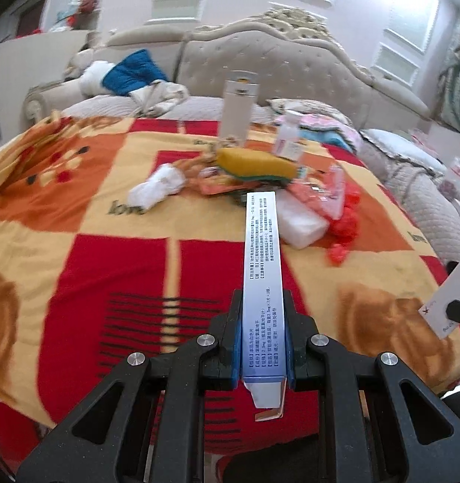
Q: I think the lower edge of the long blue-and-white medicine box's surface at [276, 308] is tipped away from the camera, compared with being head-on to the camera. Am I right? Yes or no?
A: No.
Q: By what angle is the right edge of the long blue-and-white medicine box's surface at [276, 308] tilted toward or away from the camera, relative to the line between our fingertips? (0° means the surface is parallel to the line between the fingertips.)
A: Toward by 3 degrees.
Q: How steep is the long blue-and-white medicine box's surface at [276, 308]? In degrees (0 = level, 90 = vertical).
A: 17 degrees.
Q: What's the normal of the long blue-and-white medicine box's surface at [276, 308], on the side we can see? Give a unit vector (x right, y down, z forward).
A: (-0.14, -0.61, -0.78)
